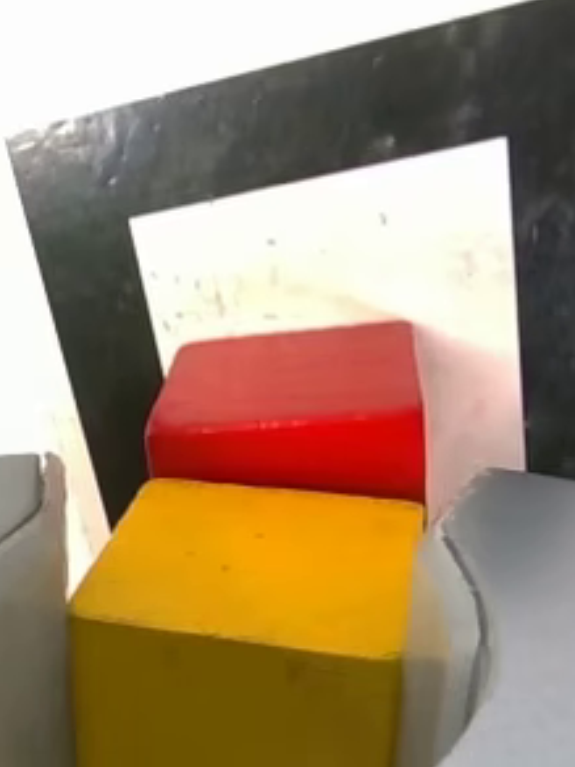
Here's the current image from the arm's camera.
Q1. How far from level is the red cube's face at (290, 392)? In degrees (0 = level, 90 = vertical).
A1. 90°.

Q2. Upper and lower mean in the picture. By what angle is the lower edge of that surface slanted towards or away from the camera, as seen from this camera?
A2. Towards by 69°.

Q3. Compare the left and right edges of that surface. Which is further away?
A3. Left.

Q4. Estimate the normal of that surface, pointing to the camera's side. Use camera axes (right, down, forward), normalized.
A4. [-0.09, -0.93, -0.34]

